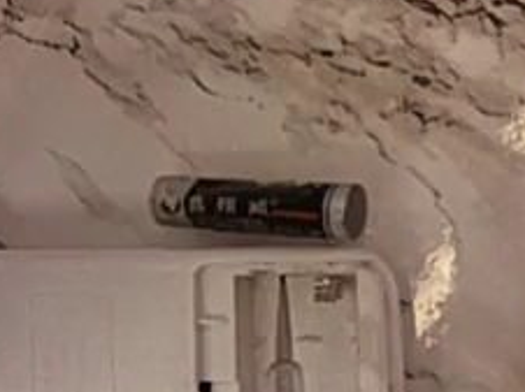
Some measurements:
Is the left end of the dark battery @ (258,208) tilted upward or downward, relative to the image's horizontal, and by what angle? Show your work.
Ends: left (151,198); right (366,218)
Result: Upward by 5°

